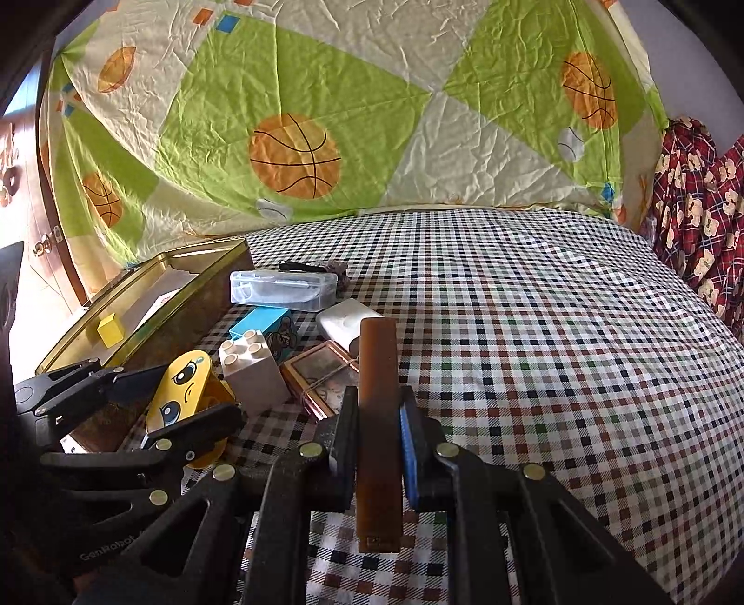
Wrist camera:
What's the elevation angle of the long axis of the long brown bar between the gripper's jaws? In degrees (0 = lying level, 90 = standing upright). 19 degrees
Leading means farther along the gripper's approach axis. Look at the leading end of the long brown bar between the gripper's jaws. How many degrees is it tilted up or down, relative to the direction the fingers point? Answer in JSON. {"direction": "up", "degrees": 41}
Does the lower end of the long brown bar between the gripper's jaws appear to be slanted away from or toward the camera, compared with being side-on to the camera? toward
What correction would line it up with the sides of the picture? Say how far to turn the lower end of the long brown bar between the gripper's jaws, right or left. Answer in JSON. {"turn": "right", "degrees": 1}
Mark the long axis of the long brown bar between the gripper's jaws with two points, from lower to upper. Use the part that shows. (377, 552) and (379, 317)
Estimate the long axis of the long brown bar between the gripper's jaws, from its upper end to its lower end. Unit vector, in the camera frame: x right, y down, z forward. x=-0.02, y=0.79, z=-0.61
